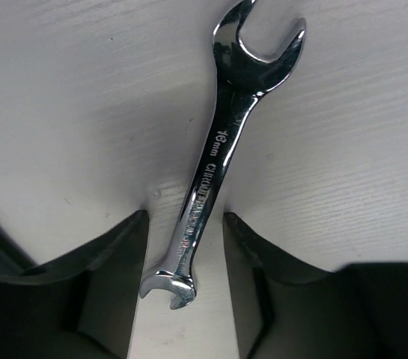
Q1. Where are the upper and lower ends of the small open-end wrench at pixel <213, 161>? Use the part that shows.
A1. <269, 4> and <162, 306>

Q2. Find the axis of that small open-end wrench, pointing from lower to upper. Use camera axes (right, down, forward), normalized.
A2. (0.28, -0.81, -0.52)

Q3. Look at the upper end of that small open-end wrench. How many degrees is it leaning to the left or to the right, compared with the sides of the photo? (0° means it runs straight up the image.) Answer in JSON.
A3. {"direction": "right", "degrees": 19}

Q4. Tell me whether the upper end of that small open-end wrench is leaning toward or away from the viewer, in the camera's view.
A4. toward

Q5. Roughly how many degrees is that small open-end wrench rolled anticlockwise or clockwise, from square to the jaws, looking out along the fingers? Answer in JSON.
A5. {"direction": "clockwise", "degrees": 16}

